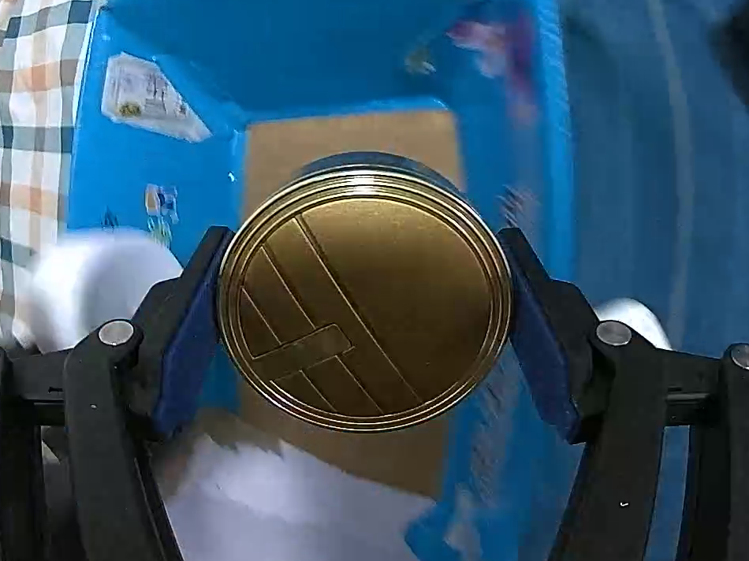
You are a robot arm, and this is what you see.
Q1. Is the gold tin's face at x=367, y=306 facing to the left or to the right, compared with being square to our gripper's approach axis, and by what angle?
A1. 2° to the left

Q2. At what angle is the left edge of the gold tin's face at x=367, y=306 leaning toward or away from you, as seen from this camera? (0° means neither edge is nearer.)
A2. 1° away from me

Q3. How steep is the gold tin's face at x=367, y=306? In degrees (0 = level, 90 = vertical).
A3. 27°

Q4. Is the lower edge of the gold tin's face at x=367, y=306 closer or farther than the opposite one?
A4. farther

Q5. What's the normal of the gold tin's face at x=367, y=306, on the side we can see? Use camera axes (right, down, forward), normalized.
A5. [0.00, 0.34, -0.94]

